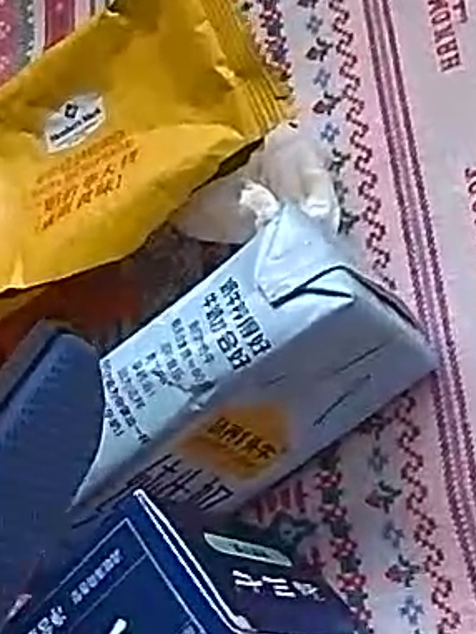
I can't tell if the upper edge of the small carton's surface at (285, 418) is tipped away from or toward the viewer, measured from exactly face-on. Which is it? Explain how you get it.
Normal (right, down, forward): (0.35, 0.71, -0.62)
Result: Toward
